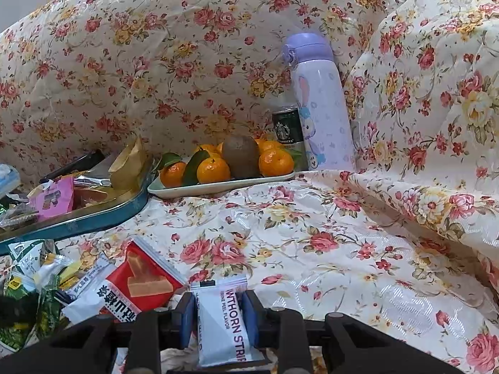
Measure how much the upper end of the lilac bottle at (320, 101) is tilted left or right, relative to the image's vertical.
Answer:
Left by 12°.
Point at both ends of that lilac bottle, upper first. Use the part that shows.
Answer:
(303, 32) and (332, 172)
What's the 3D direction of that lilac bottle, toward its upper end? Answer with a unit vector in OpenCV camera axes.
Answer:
x=-0.17, y=-0.97, z=-0.15
